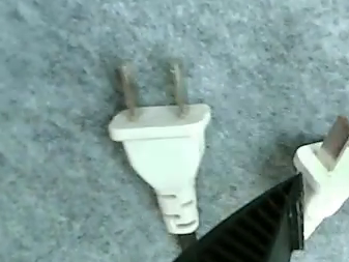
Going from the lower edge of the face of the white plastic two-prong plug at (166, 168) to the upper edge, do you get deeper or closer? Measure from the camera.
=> Closer
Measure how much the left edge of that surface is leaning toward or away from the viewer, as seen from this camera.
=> Away by 11°
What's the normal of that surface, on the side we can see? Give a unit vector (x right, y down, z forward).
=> (-0.15, 0.55, -0.82)
